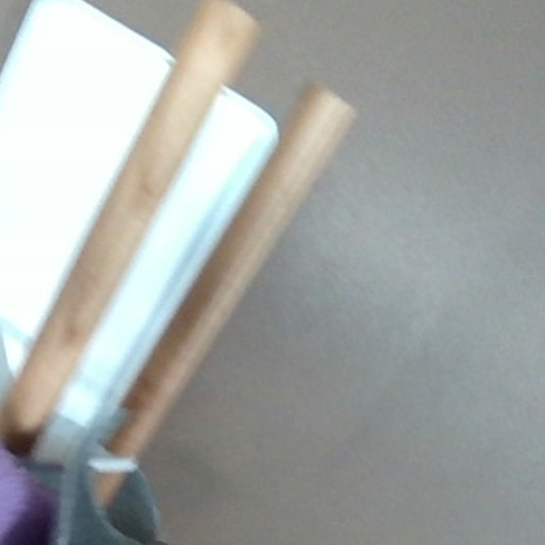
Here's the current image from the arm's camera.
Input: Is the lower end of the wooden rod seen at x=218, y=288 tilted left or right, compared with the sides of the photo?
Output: left
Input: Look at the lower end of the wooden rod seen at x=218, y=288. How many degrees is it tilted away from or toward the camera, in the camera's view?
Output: 5° away from the camera
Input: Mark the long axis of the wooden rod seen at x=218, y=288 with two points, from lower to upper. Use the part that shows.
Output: x=115, y=454 and x=336, y=95
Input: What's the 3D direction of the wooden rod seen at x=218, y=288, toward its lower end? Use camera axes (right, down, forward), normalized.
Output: [-0.52, 0.85, 0.03]
